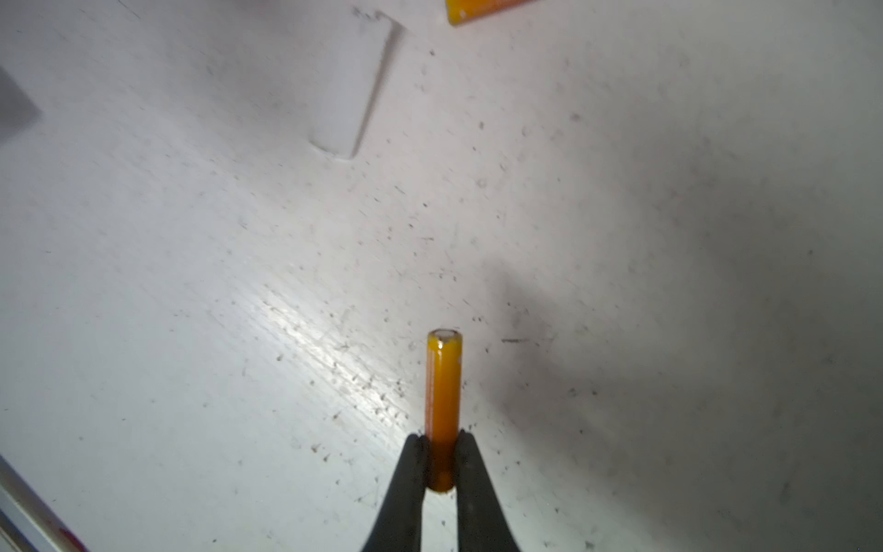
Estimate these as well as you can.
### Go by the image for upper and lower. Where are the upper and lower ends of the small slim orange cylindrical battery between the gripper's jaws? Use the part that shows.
column 445, row 329 and column 441, row 492

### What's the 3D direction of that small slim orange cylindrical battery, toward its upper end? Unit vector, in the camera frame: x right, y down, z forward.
[0.03, -1.00, -0.02]

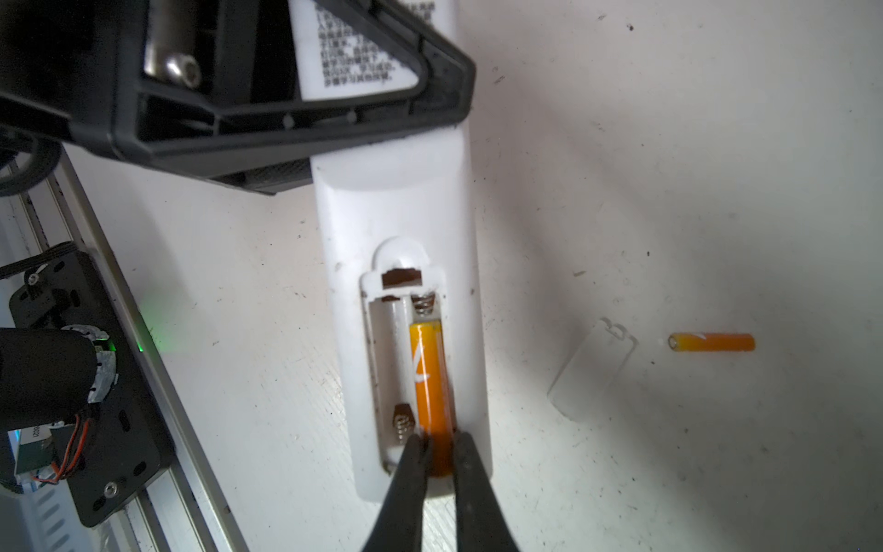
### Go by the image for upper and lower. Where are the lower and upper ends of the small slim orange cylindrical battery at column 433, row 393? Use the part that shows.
column 444, row 475 and column 422, row 321

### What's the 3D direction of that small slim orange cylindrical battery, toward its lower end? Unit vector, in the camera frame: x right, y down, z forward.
[0.16, 0.99, -0.05]

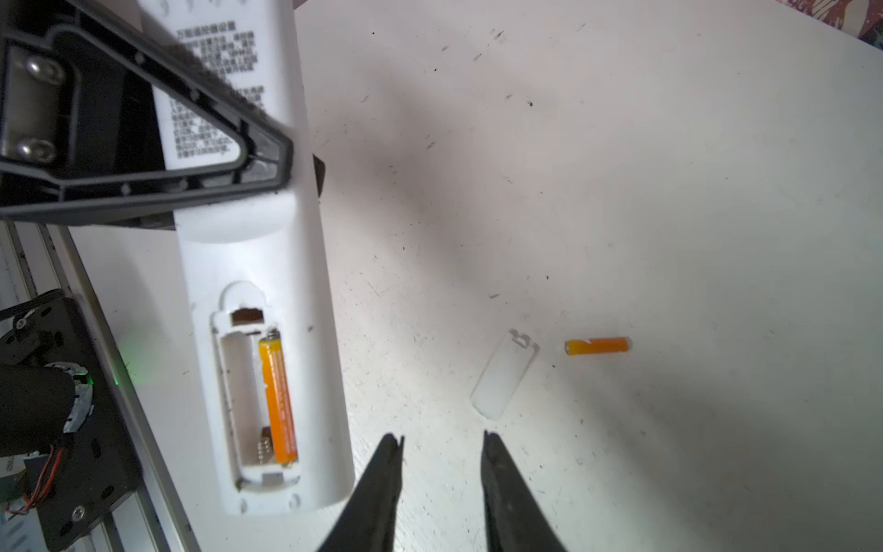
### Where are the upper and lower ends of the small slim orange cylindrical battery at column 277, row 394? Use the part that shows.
column 268, row 331 and column 287, row 463

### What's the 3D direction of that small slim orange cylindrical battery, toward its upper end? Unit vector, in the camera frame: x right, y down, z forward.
[-0.11, -0.99, -0.07]

